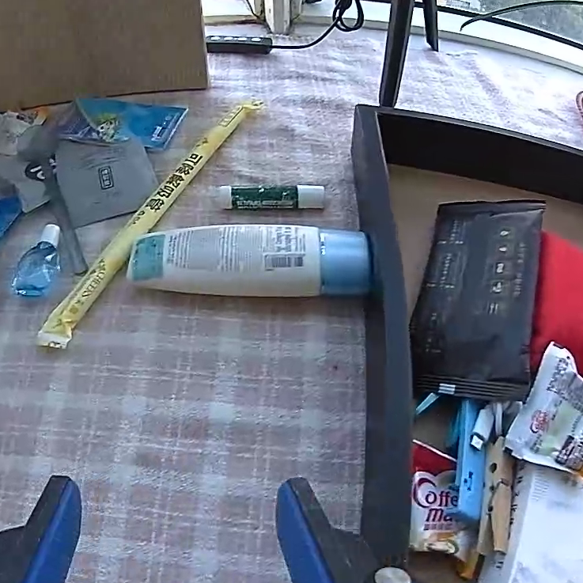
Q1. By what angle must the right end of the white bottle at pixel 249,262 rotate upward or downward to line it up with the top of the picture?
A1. turn it 1 deg downward

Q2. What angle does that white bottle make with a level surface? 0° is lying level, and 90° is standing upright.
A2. 5 deg

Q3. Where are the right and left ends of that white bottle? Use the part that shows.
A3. 372,261 and 126,266

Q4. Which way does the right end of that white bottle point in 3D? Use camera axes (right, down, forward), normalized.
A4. [1.00, -0.01, -0.02]

